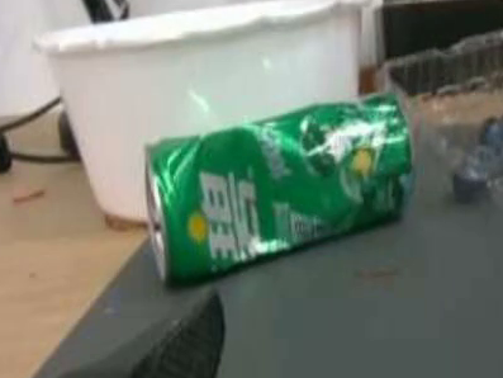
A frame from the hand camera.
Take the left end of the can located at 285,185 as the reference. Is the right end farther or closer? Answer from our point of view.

Farther.

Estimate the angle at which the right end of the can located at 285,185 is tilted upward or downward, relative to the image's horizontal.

16° up.

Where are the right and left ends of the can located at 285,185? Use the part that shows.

412,148 and 147,226

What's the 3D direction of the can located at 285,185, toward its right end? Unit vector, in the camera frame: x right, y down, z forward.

(0.96, -0.22, 0.16)

